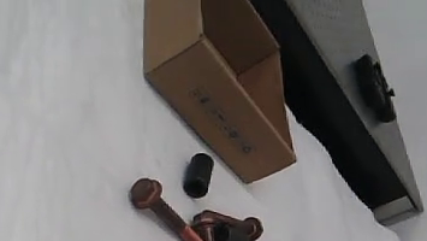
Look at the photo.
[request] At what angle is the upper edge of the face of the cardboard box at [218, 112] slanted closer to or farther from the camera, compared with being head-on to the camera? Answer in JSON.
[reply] {"direction": "closer", "degrees": 42}
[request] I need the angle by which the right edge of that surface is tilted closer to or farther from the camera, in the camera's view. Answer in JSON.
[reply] {"direction": "farther", "degrees": 5}
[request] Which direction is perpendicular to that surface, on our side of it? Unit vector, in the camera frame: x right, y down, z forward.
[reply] [0.06, 0.68, -0.73]
